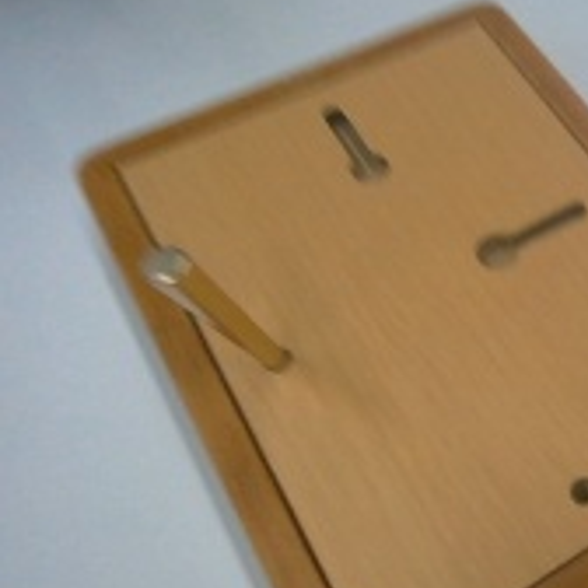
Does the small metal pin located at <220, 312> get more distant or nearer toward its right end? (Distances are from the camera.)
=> more distant
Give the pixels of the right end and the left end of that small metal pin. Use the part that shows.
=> <284, 366> and <149, 253>
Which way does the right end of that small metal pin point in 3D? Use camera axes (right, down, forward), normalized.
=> [0.42, 0.50, 0.76]
